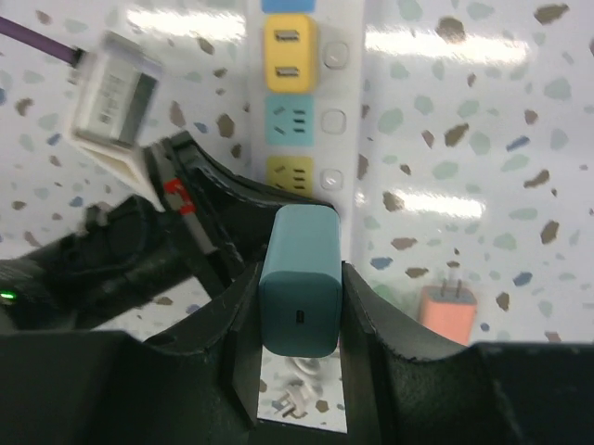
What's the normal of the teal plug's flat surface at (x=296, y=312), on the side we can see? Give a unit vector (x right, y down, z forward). x=-0.08, y=0.42, z=-0.90
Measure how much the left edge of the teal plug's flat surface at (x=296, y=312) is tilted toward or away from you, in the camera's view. away from me by 6°
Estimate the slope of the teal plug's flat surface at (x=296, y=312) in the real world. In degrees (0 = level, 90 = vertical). 4°
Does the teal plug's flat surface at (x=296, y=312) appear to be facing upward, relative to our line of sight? no
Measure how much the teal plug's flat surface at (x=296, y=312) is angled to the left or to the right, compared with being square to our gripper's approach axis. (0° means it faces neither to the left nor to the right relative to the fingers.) to the left by 4°
